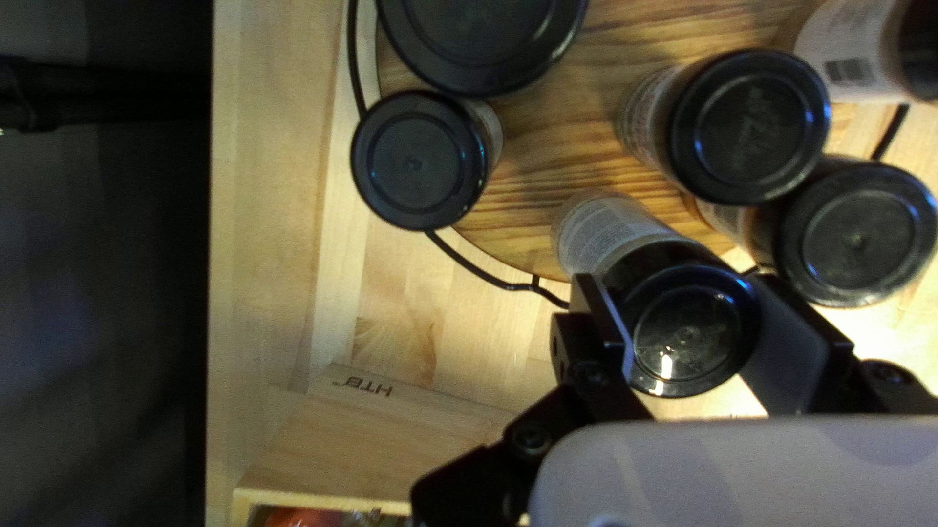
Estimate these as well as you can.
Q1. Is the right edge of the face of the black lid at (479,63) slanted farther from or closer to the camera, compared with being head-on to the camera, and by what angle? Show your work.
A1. Normal (right, down, forward): x=-0.10, y=0.38, z=-0.92
Result: 5 deg closer

